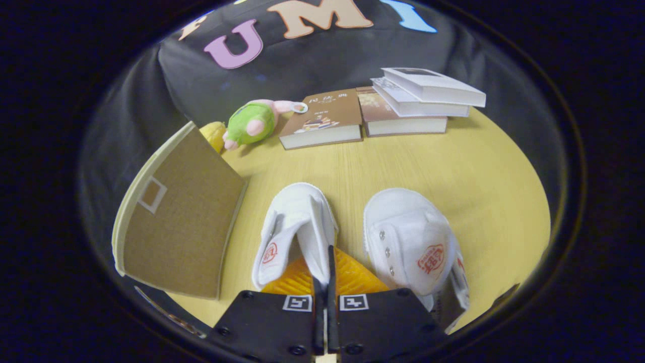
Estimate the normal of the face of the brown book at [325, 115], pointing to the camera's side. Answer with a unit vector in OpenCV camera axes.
[-0.26, -0.58, -0.77]

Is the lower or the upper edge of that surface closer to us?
Lower.

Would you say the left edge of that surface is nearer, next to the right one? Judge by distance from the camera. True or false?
False.

